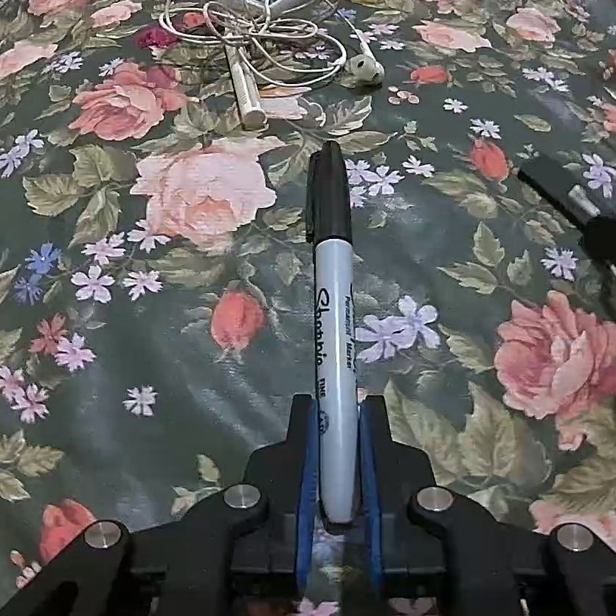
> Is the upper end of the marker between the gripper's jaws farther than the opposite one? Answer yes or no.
Yes
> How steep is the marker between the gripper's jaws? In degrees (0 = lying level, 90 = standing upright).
0°
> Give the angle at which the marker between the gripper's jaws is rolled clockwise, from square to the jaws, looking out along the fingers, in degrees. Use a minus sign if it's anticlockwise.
-3
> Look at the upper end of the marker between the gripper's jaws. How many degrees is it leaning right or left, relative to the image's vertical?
Left by 2°
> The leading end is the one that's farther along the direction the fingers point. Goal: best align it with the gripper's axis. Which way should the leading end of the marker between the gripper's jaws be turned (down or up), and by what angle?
Turn it down by 48°
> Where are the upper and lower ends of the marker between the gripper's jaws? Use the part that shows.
(x=329, y=141) and (x=340, y=531)
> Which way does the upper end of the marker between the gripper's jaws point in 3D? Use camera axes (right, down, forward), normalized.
(0.00, -0.90, 0.43)
